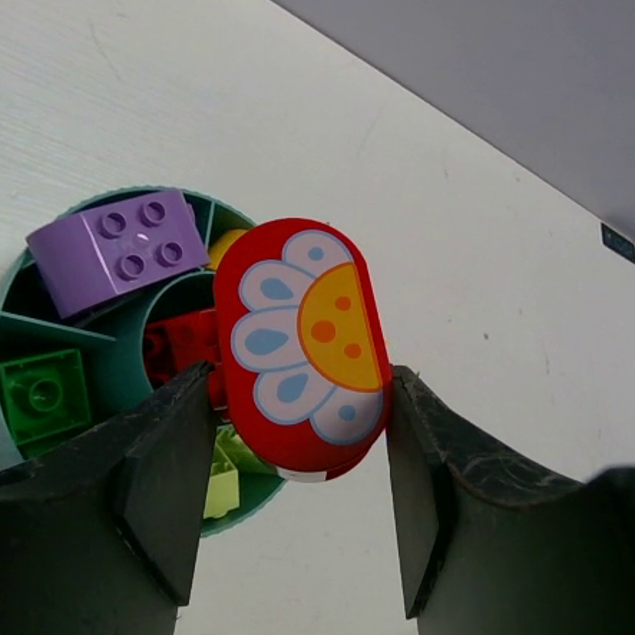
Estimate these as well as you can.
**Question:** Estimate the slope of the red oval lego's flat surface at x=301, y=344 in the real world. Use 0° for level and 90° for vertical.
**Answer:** 39 deg

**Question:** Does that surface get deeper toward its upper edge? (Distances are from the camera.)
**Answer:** yes

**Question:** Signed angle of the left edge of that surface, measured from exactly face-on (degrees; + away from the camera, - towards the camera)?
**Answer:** 2

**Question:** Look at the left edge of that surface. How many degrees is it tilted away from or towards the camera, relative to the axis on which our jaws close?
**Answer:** towards the camera by 1 deg

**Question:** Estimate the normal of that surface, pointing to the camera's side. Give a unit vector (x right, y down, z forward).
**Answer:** (0.00, -0.30, -0.95)

